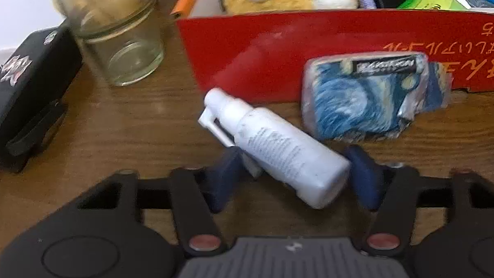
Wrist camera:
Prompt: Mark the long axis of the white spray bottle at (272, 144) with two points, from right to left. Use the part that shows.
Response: (343, 189) and (204, 97)

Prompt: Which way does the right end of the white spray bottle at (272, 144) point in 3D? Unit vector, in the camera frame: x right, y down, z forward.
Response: x=0.65, y=0.46, z=-0.61

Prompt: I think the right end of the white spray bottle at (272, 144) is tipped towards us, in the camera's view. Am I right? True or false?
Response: true

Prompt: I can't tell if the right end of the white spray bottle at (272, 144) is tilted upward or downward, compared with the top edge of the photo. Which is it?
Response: downward

